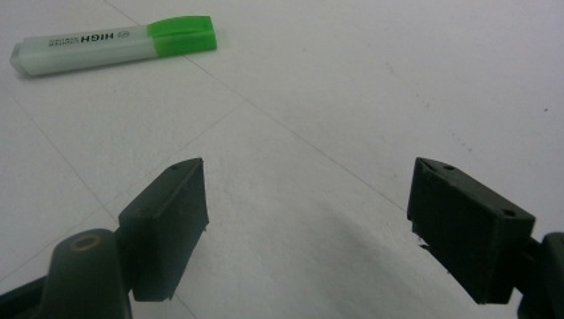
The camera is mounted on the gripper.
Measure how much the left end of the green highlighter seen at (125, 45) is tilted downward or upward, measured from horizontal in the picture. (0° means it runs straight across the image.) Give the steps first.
Ends: left (9, 60); right (215, 32)
Result: downward by 8°

